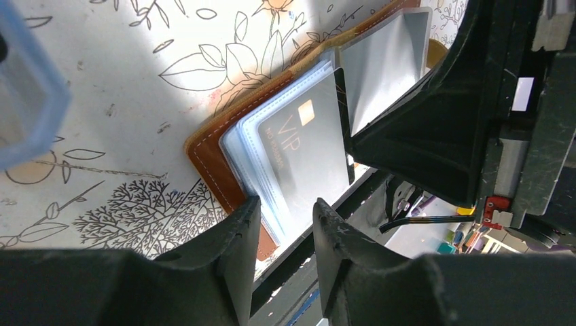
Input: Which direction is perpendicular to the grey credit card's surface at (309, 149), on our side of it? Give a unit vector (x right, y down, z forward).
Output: (0.68, 0.38, -0.63)
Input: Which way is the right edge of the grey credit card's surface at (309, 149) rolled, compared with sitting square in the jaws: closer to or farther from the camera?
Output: farther
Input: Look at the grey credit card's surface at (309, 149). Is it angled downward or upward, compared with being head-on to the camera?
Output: down
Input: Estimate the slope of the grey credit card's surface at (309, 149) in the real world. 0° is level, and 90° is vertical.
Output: 2 deg
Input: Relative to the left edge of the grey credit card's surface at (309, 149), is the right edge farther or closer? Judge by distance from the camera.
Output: farther
